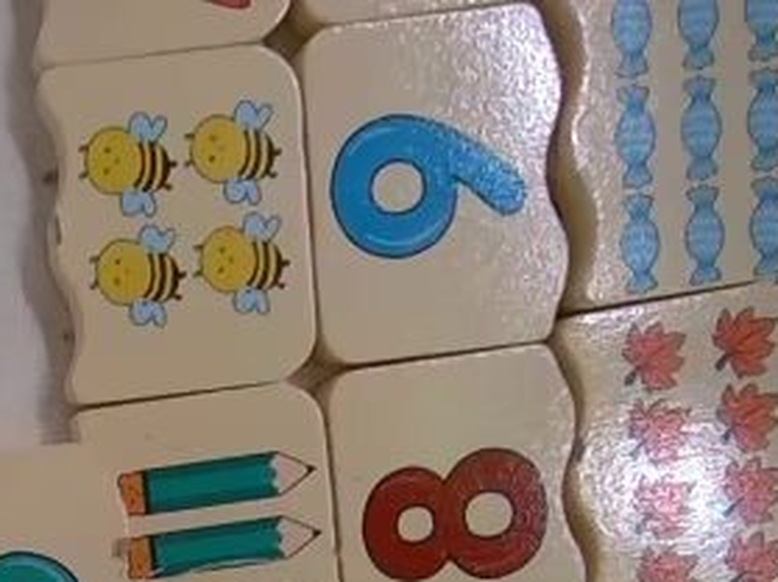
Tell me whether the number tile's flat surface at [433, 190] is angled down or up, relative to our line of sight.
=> Up
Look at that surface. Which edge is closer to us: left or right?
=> Left
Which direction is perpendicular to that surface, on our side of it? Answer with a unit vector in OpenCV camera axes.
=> [0.41, -0.17, -0.90]
